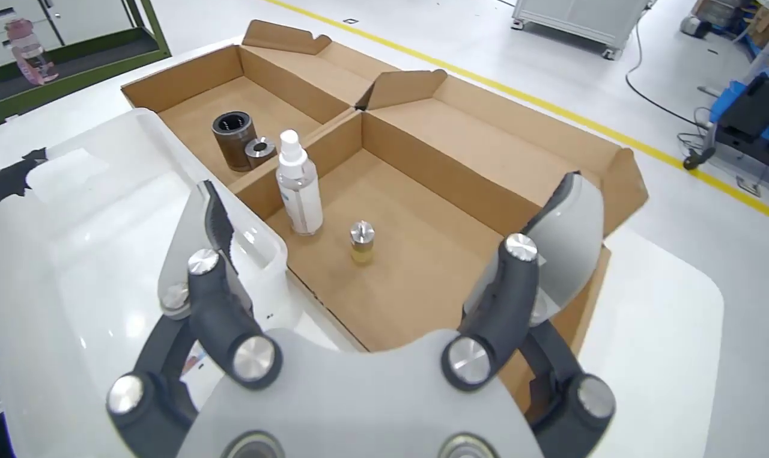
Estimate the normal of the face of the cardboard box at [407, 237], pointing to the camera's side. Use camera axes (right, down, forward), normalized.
[0.04, -0.51, -0.86]
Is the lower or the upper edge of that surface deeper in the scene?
Upper.
